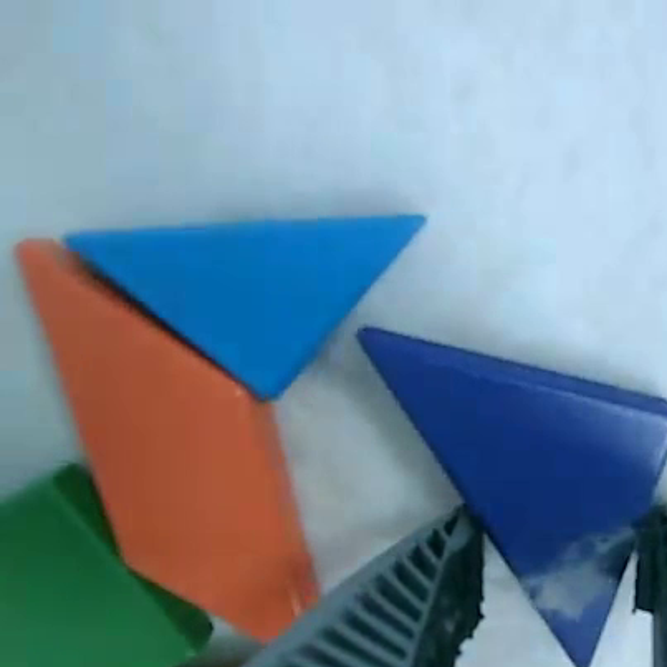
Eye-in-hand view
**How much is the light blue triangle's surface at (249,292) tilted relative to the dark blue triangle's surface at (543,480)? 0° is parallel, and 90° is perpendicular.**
5 deg.

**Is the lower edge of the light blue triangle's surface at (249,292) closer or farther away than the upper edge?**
Farther away.

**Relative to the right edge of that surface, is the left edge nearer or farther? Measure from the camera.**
Farther.

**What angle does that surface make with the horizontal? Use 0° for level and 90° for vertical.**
2 deg.

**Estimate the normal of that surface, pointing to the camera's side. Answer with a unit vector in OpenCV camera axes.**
(-0.22, 0.19, -0.96)

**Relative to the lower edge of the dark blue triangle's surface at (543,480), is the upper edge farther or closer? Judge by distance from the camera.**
Closer.

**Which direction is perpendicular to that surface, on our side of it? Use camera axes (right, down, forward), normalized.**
(-0.26, 0.26, -0.93)

